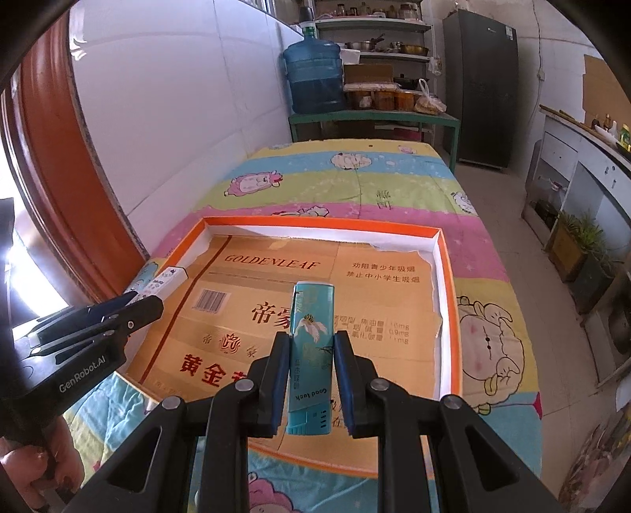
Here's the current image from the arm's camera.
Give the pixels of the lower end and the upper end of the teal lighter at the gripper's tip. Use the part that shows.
(308, 435) and (312, 282)
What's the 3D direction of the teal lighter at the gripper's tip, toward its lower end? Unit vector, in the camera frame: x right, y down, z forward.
x=-0.02, y=0.86, z=-0.52
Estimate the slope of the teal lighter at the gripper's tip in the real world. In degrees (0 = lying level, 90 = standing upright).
17 deg
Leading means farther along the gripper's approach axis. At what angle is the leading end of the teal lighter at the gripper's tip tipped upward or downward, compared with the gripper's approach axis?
49 deg up
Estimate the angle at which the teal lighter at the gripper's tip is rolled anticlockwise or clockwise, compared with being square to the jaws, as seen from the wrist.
2 deg clockwise
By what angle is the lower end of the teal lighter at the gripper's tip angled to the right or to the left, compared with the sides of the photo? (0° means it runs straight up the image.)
1 deg left
